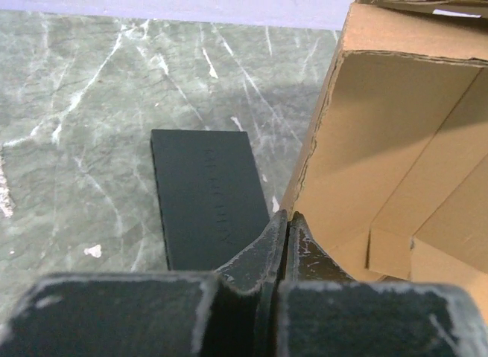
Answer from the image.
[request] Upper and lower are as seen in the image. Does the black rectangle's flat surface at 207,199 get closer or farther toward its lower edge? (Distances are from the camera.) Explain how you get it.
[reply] Normal (right, down, forward): [0.30, -0.44, -0.85]
Result: closer
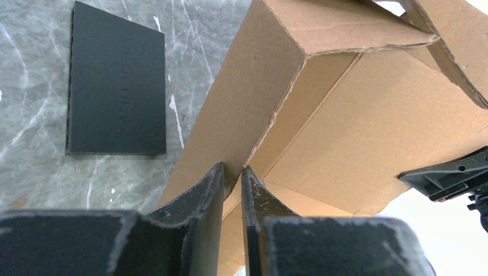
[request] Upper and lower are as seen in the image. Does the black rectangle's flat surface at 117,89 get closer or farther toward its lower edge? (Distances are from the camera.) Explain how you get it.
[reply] Normal (right, down, forward): [0.69, -0.14, -0.71]
Result: closer
